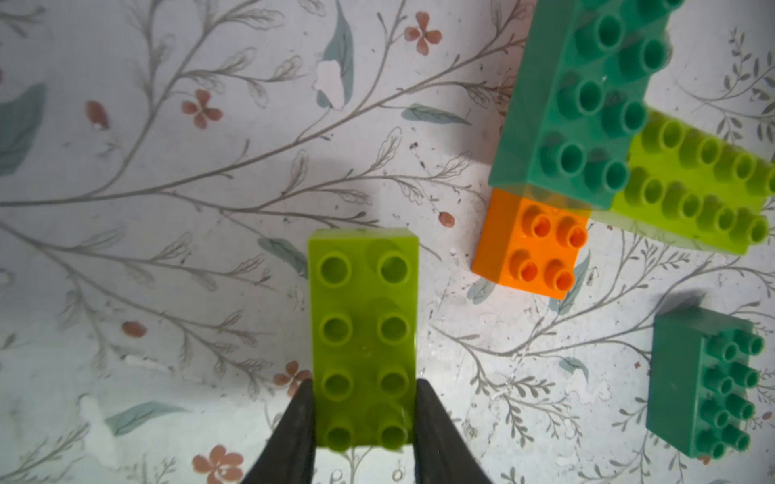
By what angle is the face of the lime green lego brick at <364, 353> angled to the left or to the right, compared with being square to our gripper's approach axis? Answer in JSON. {"direction": "right", "degrees": 2}
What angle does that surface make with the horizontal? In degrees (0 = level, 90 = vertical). 7 degrees
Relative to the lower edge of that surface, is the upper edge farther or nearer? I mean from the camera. nearer
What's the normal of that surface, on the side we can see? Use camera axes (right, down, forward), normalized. [0.10, 0.11, -0.99]
